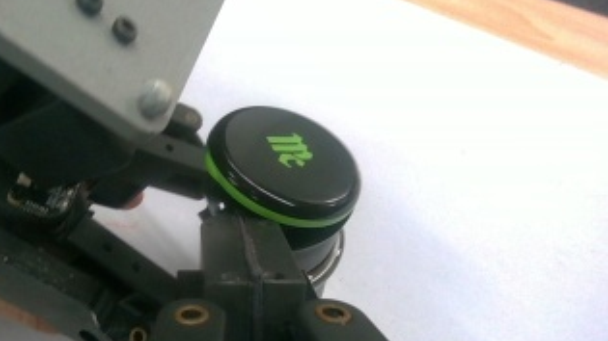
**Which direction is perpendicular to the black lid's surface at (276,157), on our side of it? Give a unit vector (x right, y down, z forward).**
(0.28, -0.69, -0.67)

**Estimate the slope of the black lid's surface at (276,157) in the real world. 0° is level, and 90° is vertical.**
14°.

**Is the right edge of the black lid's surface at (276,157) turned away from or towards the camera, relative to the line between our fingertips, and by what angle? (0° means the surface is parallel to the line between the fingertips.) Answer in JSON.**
{"direction": "away", "degrees": 5}

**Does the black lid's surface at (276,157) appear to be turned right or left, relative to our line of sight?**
Right.

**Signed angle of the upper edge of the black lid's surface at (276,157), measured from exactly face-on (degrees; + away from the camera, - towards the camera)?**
47

